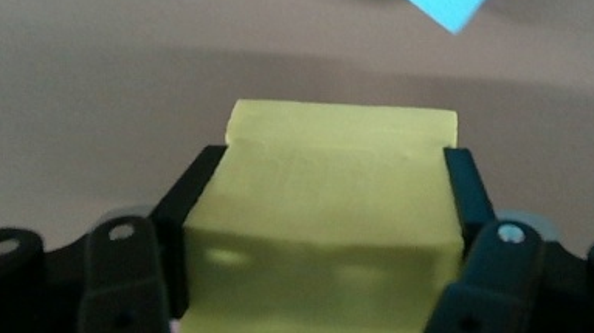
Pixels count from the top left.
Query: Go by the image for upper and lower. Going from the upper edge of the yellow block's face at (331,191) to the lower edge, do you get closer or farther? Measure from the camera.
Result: Closer
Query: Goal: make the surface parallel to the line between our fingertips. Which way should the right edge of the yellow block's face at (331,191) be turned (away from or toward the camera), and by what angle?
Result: Turn it toward the camera by 3°
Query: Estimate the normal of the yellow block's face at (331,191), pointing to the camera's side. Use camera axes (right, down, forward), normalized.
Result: x=-0.02, y=-0.80, z=-0.59
